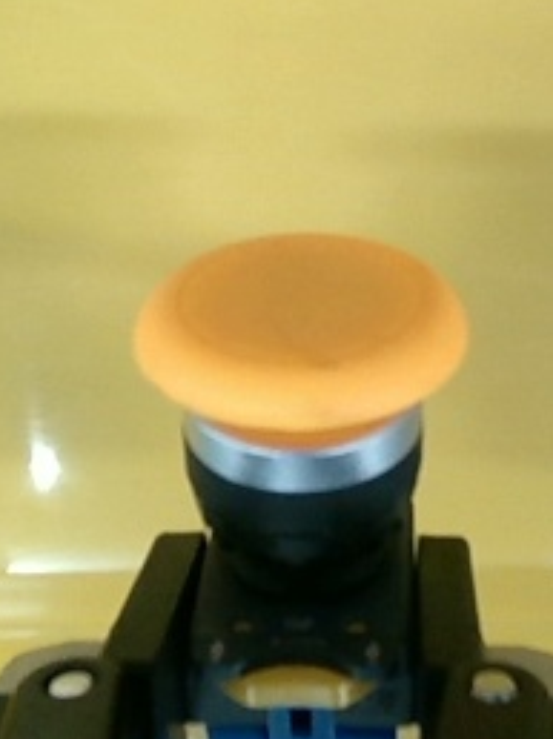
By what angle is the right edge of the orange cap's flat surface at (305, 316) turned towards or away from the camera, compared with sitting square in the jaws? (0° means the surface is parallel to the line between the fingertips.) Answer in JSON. {"direction": "away", "degrees": 1}
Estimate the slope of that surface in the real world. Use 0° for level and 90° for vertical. 90°
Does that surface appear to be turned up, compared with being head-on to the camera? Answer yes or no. yes
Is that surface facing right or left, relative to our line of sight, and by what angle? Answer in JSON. {"direction": "left", "degrees": 2}
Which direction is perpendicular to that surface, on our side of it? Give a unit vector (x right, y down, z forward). (-0.04, -0.80, -0.60)
